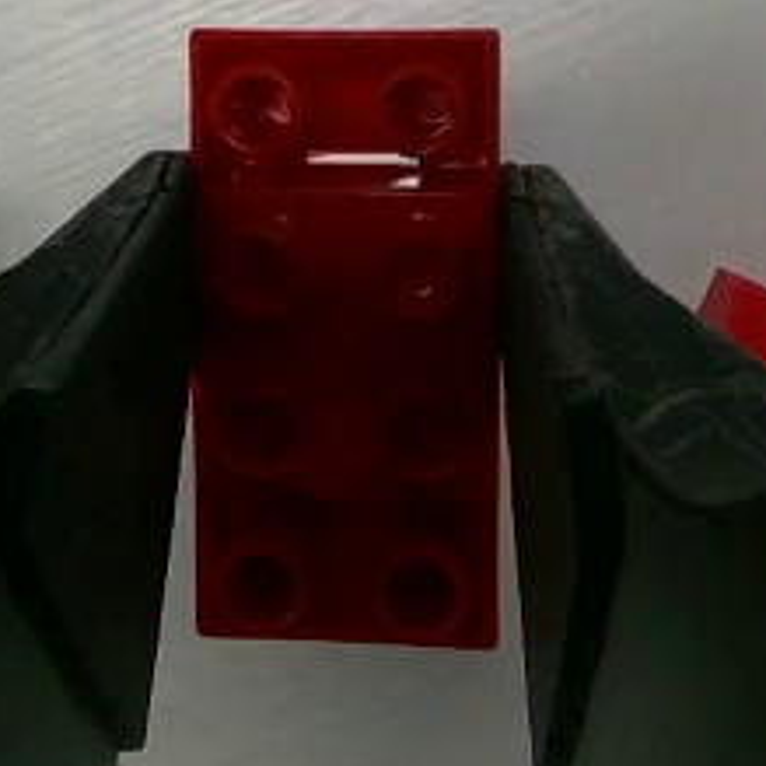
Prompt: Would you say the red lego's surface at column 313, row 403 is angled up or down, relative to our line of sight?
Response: Down.

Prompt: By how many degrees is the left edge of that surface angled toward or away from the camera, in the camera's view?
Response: 8 degrees away.

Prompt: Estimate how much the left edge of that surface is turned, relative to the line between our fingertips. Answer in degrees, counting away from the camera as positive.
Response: 3

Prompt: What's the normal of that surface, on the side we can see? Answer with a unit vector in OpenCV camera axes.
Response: [-0.08, 0.30, -0.95]

